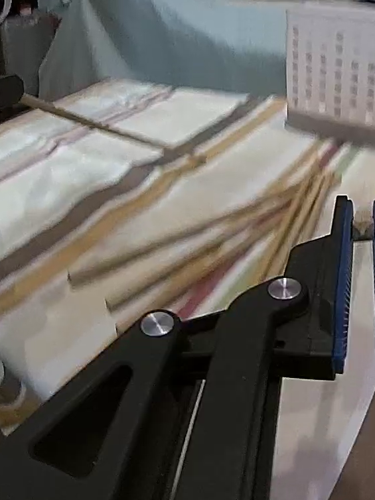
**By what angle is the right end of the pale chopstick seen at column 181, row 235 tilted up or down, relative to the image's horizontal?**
22 degrees up

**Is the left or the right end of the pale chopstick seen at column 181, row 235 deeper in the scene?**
right

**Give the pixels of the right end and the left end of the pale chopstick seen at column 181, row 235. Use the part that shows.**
column 295, row 187 and column 67, row 279

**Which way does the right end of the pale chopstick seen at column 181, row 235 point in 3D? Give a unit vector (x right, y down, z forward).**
(0.89, -0.39, 0.23)

